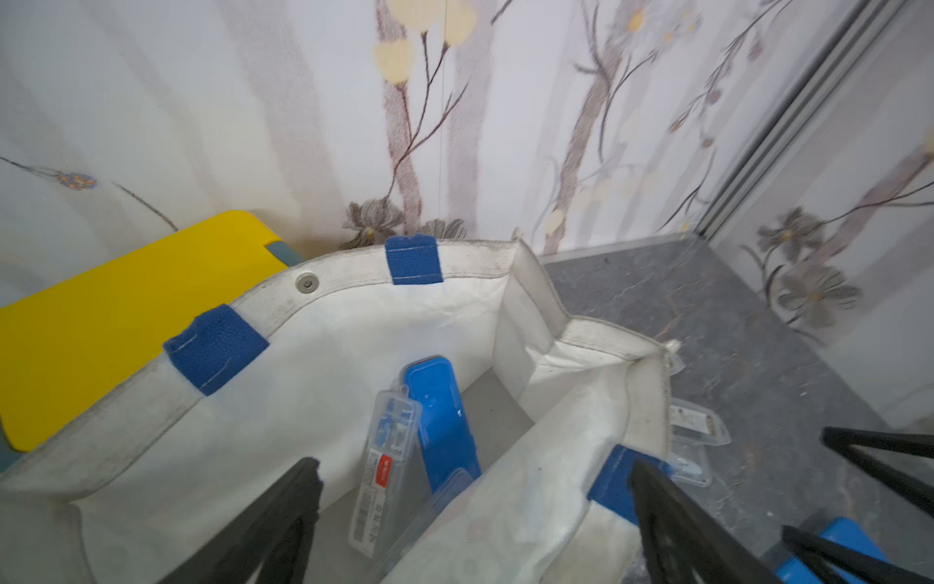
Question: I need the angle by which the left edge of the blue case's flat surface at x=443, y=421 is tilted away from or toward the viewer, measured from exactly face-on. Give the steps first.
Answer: Normal (right, down, forward): x=0.41, y=-0.37, z=-0.84
Result: 20 deg toward

